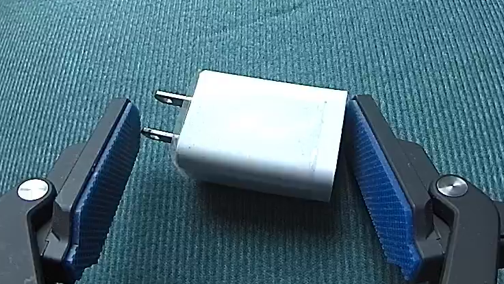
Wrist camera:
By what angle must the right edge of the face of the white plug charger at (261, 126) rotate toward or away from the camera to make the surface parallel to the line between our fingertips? turn it 7° away from the camera
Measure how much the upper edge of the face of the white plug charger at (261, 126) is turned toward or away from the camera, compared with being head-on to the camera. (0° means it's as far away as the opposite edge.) 20° away from the camera
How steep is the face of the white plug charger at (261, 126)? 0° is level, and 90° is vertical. 6°
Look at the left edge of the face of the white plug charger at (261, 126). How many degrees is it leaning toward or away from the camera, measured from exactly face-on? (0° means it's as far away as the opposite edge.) 5° away from the camera
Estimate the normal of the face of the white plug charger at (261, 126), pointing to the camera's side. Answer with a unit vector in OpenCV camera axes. x=-0.10, y=-0.30, z=-0.95
